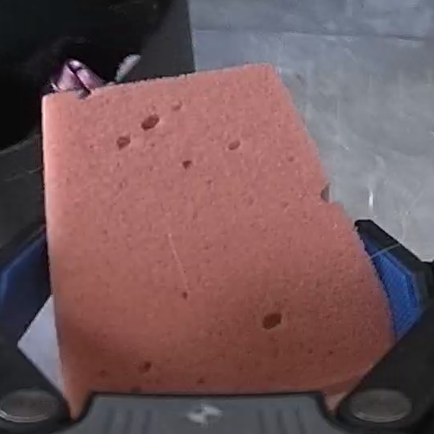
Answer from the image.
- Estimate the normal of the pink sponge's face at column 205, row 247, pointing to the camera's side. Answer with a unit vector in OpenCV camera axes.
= x=0.02, y=-0.58, z=-0.82
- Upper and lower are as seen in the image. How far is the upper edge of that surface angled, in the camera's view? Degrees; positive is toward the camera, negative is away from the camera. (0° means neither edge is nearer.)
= -32
